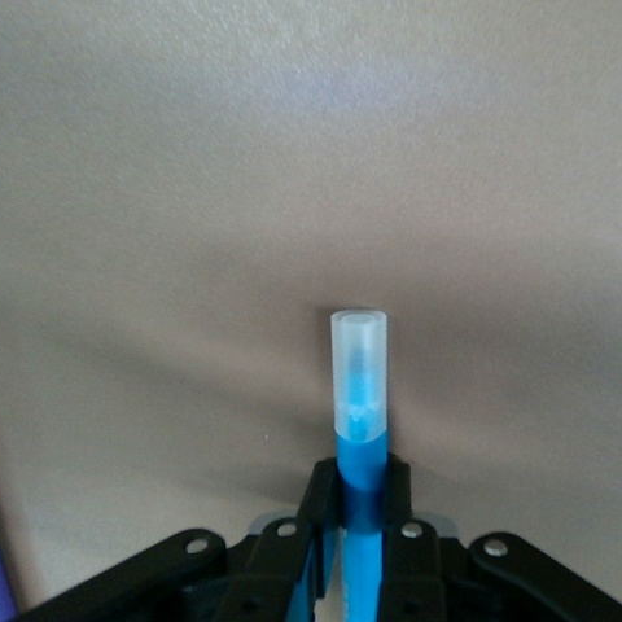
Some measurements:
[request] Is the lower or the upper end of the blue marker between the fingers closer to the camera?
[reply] upper
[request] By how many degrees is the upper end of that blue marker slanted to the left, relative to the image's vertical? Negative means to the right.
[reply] 1
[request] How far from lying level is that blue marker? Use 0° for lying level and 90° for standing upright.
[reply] 0°
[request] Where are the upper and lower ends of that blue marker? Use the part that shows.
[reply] 359,310 and 364,621
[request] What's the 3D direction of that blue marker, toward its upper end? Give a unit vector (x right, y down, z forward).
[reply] [-0.04, -0.97, -0.24]
